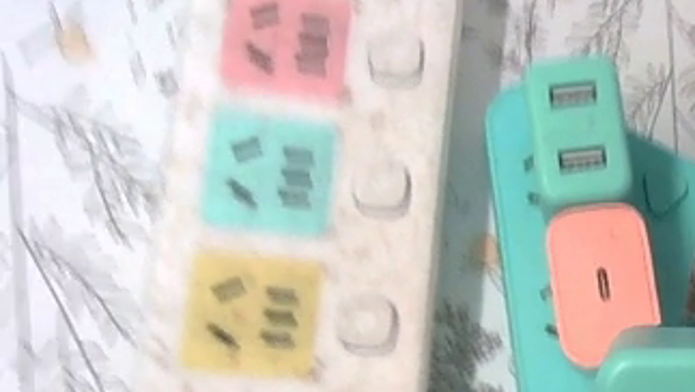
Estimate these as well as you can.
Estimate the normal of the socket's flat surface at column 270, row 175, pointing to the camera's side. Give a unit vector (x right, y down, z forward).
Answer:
[-0.08, -0.25, -0.96]
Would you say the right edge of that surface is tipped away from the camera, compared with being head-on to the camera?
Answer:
nope
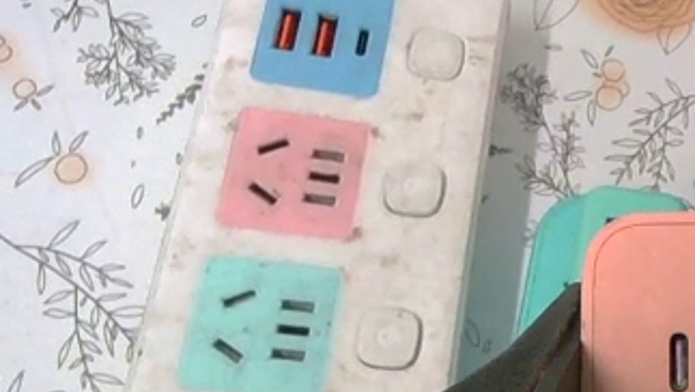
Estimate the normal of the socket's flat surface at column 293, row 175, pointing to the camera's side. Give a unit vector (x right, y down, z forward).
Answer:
[-0.10, -0.29, -0.95]
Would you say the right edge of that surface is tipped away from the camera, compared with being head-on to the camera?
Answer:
nope
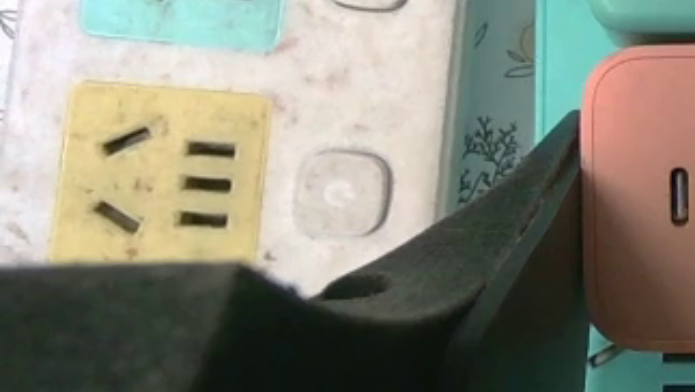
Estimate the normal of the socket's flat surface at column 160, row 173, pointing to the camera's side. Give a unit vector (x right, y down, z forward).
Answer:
[-0.20, 0.15, -0.97]
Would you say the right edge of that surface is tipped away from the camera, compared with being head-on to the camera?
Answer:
nope
